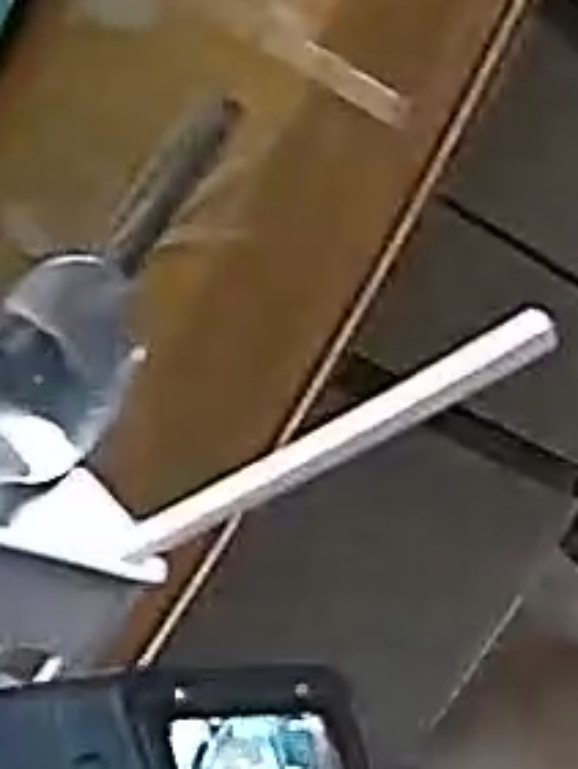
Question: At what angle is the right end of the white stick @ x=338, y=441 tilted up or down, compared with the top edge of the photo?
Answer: 28° up

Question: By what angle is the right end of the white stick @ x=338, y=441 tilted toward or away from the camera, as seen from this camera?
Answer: 6° toward

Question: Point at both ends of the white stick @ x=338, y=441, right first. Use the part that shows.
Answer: x=553, y=322 and x=117, y=554

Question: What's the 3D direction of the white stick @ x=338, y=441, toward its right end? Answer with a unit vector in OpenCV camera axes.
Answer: [0.88, -0.46, -0.12]

